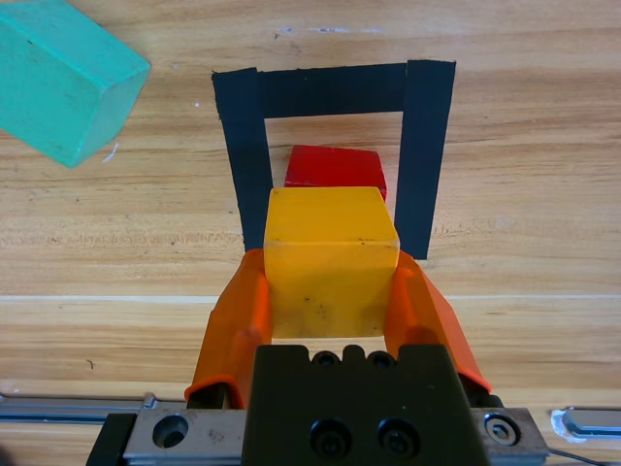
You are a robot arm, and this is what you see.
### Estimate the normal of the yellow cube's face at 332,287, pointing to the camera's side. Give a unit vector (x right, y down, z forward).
x=0.01, y=0.52, z=-0.85

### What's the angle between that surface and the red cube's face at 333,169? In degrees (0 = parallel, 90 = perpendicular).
82°

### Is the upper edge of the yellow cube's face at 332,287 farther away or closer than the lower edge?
closer

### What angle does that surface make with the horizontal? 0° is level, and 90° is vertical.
4°

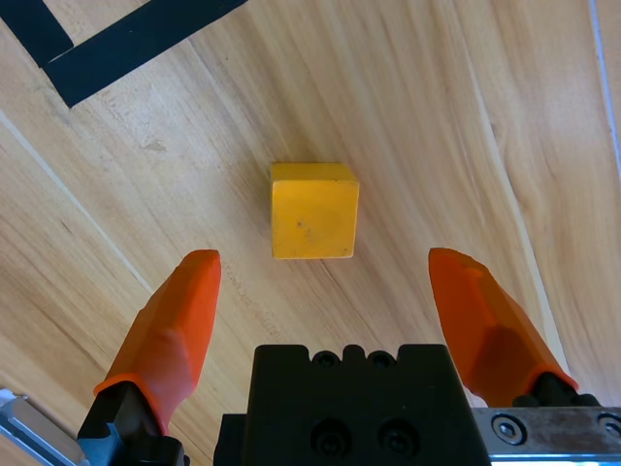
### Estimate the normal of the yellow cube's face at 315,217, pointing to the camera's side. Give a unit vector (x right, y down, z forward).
x=0.13, y=0.37, z=-0.92

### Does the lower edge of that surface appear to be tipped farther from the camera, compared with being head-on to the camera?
yes

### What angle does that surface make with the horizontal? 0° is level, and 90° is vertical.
1°

